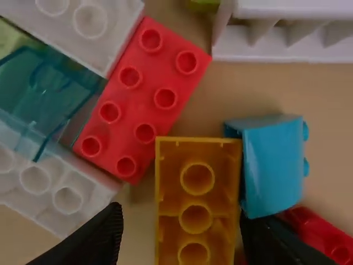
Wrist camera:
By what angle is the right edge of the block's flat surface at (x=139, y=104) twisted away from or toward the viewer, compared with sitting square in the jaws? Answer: 3° away.
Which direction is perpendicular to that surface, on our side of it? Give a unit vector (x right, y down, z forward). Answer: [0.02, 0.12, -0.99]
